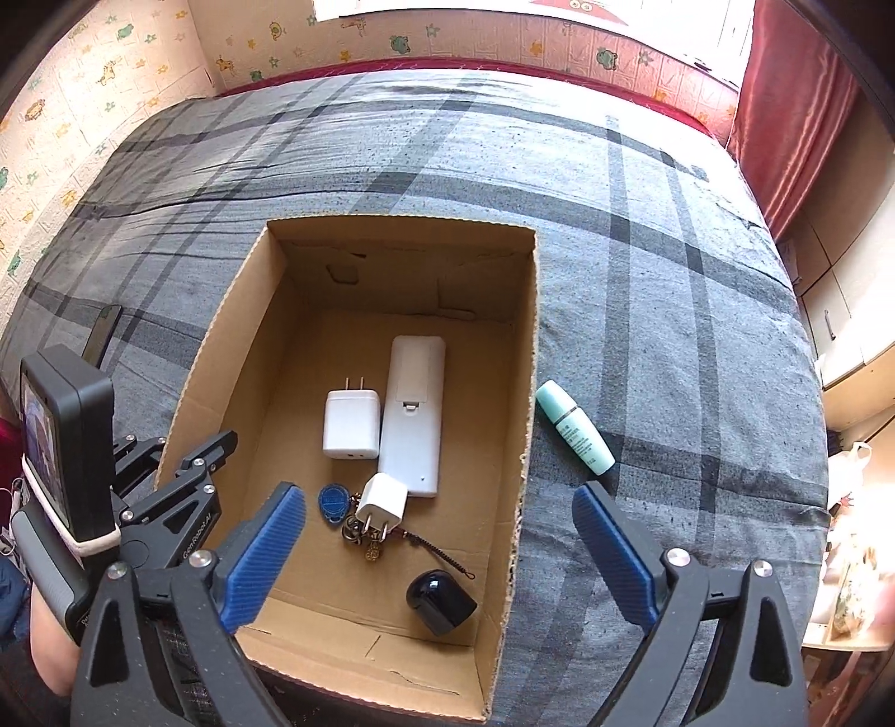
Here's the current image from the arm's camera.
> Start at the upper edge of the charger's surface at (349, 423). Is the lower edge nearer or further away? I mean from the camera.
Nearer
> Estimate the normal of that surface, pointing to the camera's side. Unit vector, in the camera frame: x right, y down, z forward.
(0.01, -0.44, -0.90)
